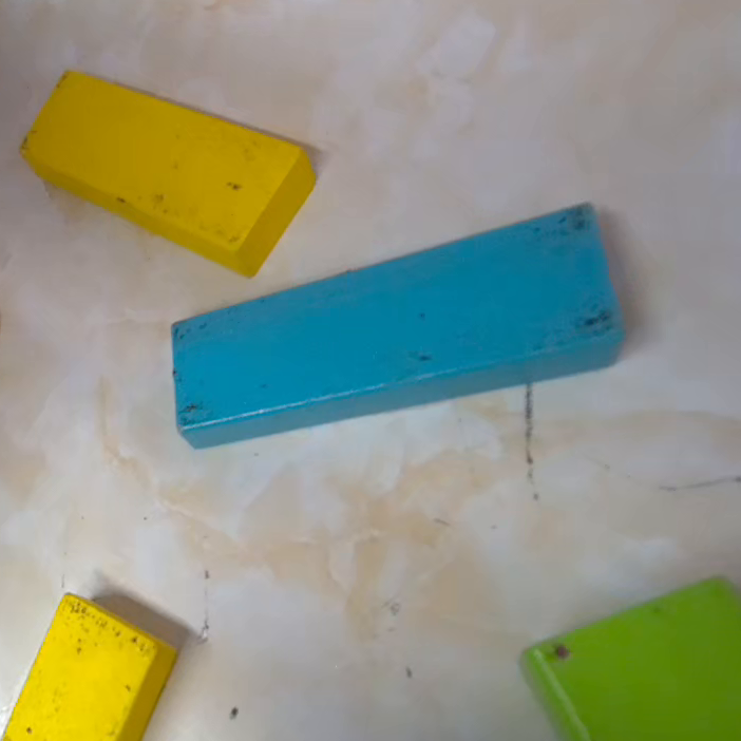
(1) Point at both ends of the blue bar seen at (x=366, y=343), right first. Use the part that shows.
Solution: (x=616, y=284) and (x=170, y=389)
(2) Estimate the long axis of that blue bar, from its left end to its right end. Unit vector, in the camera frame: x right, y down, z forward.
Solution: [0.98, -0.18, -0.05]
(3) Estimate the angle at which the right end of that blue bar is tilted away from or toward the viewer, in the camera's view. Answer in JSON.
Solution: {"direction": "toward", "degrees": 3}
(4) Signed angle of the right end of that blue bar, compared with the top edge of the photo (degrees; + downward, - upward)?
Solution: -13
